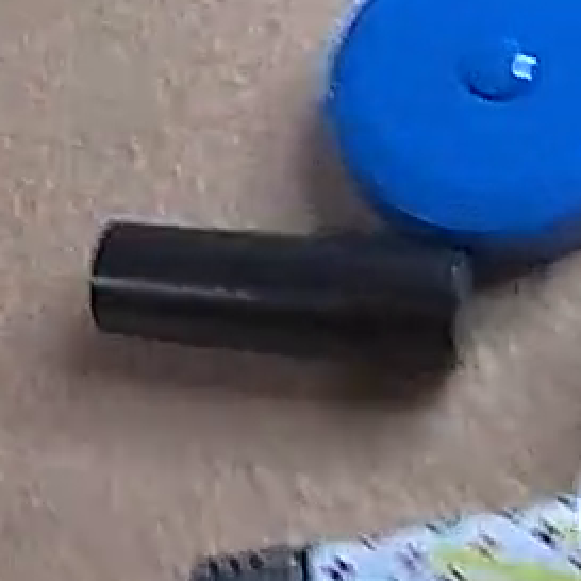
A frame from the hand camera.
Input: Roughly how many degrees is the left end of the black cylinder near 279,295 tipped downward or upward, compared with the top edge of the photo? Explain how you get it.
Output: Ends: left 90,279; right 468,307
Result: 4 degrees upward
